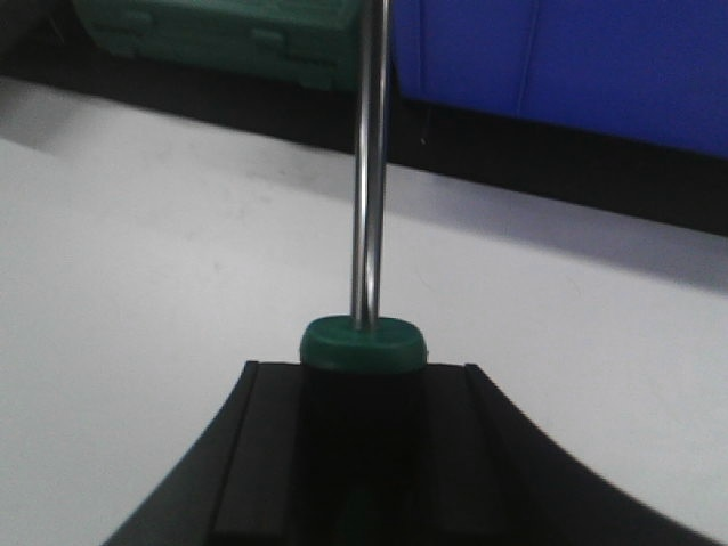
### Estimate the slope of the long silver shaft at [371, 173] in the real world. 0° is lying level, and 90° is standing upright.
35°

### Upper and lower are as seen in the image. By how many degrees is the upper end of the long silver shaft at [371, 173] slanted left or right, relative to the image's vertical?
right by 1°

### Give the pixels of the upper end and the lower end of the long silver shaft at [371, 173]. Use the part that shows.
[375, 0] and [368, 330]

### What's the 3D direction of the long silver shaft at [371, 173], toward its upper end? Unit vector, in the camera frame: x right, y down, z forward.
x=0.02, y=-1.00, z=-0.04

